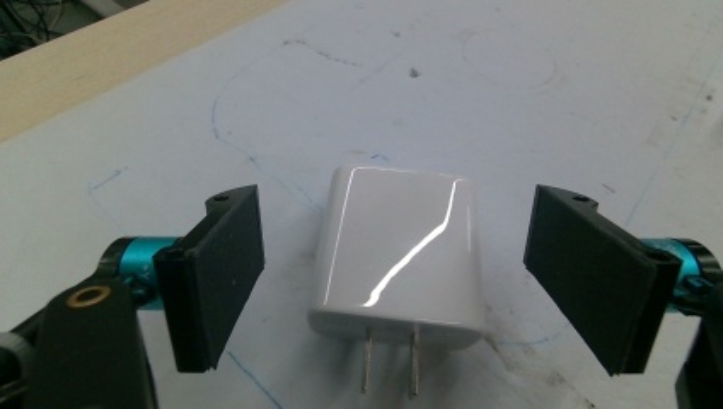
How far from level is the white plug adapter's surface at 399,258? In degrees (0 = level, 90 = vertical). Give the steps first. Normal (right, down, forward): (0.03, -0.55, -0.83)
Up: (0.05, -0.57, -0.82)
Result: 2°
